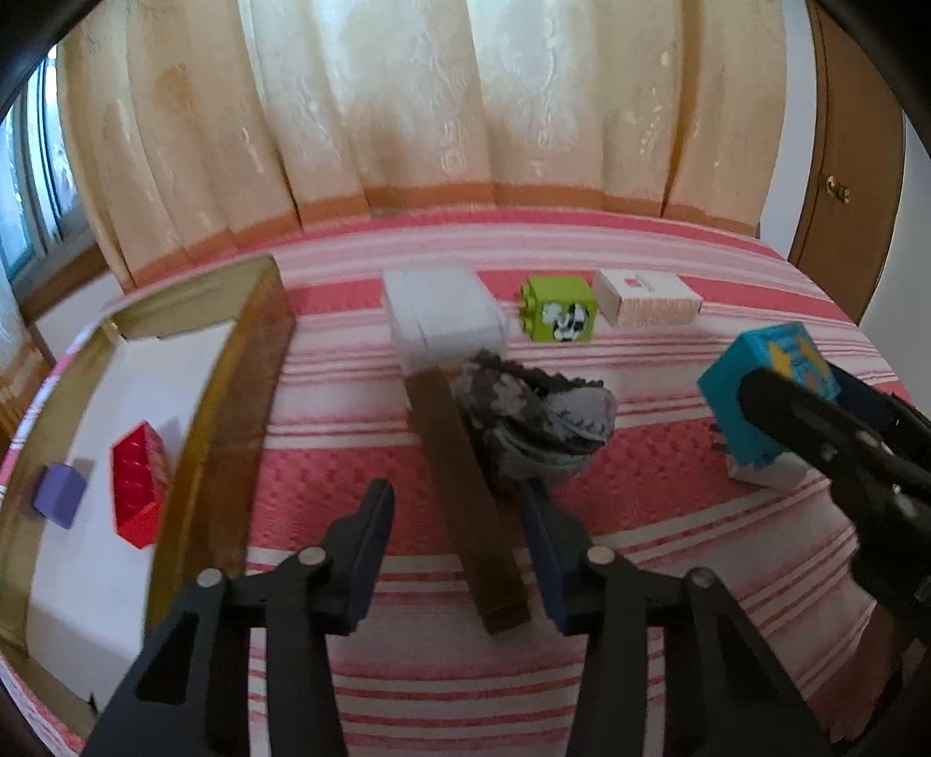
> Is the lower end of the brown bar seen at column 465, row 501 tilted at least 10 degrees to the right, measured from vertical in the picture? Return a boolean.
True
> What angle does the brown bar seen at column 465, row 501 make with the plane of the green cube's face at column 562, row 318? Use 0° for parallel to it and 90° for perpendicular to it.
69 degrees.
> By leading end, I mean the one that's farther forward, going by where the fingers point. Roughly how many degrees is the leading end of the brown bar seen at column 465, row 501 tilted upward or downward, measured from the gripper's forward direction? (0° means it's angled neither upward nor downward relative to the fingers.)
Upward by 43 degrees.
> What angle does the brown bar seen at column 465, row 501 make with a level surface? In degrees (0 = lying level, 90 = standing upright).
12 degrees.
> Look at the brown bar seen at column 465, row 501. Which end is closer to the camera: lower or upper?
The lower end.
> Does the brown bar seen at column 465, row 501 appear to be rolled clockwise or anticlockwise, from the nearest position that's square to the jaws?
Anticlockwise.
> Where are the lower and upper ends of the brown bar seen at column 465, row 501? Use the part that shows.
column 510, row 628 and column 423, row 372
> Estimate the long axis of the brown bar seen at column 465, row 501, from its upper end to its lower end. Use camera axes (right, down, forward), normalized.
(0.32, 0.79, -0.53)
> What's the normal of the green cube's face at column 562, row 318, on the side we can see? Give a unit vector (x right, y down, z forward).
(0.05, 0.66, -0.75)
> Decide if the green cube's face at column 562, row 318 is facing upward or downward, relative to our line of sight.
Downward.
